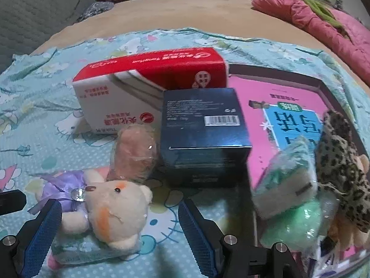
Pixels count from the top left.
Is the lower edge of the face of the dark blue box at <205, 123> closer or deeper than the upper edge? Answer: Closer
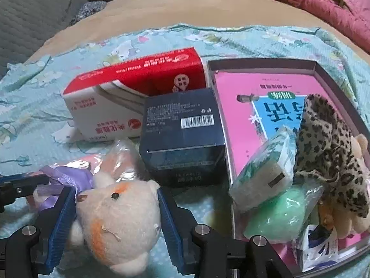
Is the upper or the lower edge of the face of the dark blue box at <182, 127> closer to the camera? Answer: Lower
